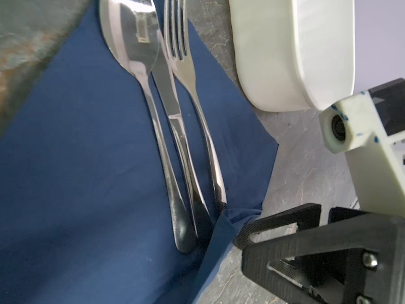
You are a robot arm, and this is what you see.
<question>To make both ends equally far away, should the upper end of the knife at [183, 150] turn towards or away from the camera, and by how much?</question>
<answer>Turn it away from the camera by 6 degrees.</answer>
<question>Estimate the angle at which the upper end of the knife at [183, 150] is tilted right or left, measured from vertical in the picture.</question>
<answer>Left by 15 degrees.</answer>
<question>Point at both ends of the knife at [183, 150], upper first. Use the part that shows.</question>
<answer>[153, 36] and [209, 246]</answer>
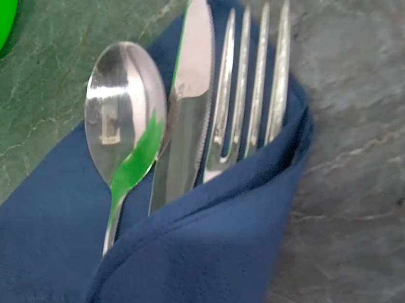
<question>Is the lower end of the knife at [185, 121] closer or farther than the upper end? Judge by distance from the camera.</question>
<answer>Closer.</answer>
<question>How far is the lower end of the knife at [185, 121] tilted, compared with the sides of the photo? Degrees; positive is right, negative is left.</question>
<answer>-10</answer>
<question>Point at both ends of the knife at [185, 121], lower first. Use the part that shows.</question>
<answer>[168, 216] and [207, 0]</answer>
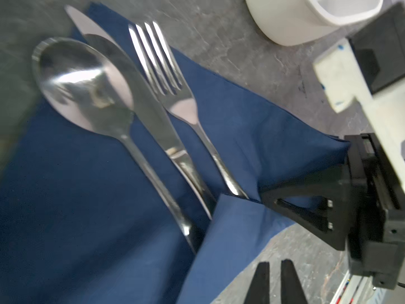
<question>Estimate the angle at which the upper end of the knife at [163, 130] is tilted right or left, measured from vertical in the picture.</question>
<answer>Left by 32 degrees.</answer>
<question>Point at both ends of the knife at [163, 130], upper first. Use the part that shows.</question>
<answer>[81, 1] and [216, 214]</answer>
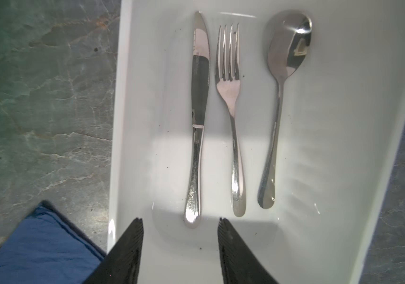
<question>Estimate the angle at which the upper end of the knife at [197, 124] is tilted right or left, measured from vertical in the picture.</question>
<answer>Right by 3 degrees.</answer>
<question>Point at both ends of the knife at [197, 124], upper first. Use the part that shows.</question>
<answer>[203, 12] and [193, 226]</answer>
